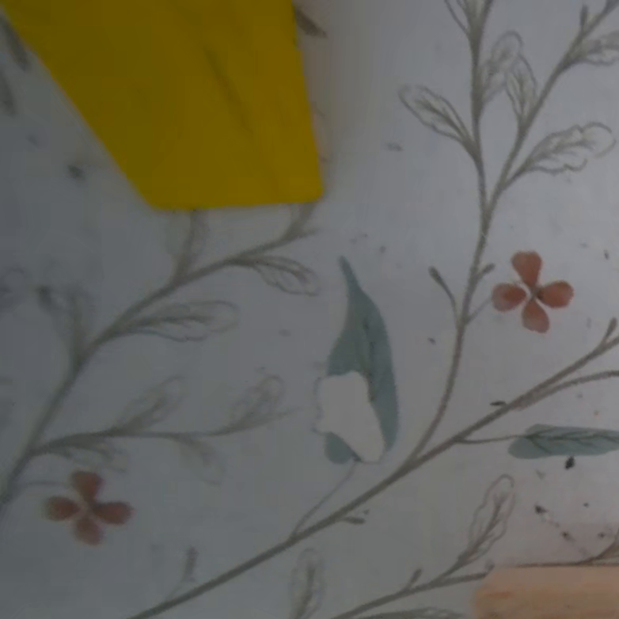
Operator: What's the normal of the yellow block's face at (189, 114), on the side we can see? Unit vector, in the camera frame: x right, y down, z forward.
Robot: [-0.26, 0.58, -0.77]
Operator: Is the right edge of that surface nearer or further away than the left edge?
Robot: Nearer.
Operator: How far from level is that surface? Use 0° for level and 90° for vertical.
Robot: 44 deg.
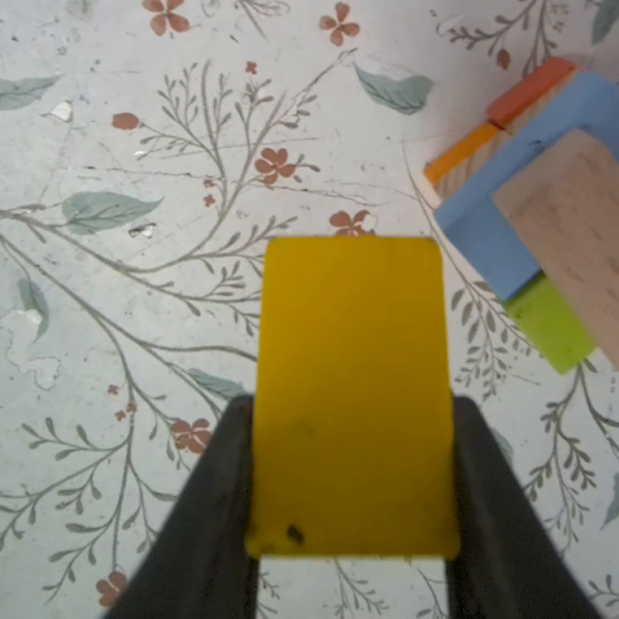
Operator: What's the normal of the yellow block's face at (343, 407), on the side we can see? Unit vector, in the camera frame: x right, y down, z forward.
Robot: [-0.04, -0.10, -0.99]
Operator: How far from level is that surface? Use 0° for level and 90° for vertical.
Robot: 38 deg.
